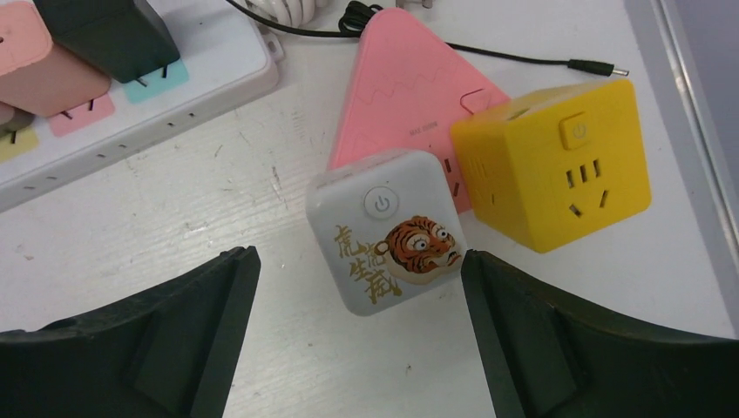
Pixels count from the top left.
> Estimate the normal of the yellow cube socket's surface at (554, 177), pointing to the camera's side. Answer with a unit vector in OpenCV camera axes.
(0.16, 0.20, -0.97)
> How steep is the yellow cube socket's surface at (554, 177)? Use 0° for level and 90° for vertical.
13 deg
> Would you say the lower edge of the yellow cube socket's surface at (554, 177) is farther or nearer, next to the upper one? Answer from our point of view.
Farther
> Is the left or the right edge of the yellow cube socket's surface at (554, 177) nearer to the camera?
The left edge
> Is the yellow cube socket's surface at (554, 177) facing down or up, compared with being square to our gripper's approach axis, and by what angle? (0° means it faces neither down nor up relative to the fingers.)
Up by 38 deg
